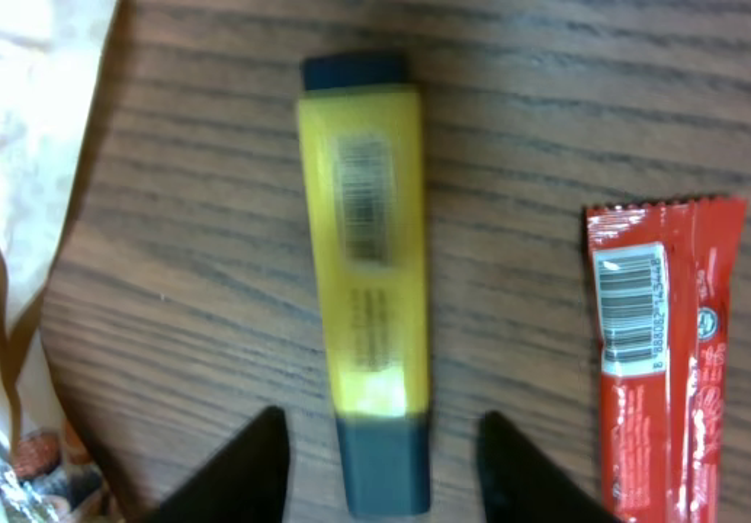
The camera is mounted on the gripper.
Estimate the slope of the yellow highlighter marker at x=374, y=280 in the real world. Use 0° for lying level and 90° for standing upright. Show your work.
Ends: upper x=357, y=53; lower x=392, y=516
Axis, lower to upper (right, down, forward): x=-0.07, y=-0.94, z=-0.34
Up: x=-0.11, y=0.34, z=-0.93
Result: 0 deg

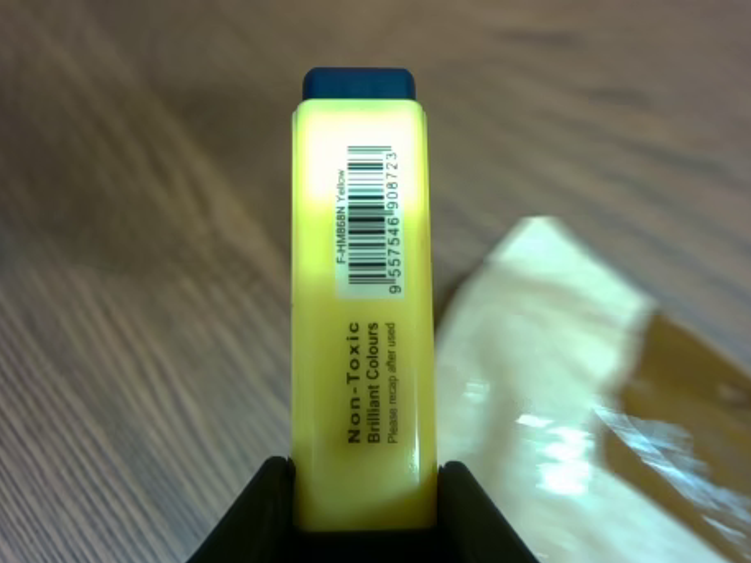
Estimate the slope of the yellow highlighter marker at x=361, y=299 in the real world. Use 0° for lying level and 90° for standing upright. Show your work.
Ends: upper x=357, y=69; lower x=365, y=530
Axis, lower to upper (right, down, forward): x=-0.02, y=-0.98, z=0.22
Up: x=-0.04, y=-0.22, z=-0.97
Result: 0 deg

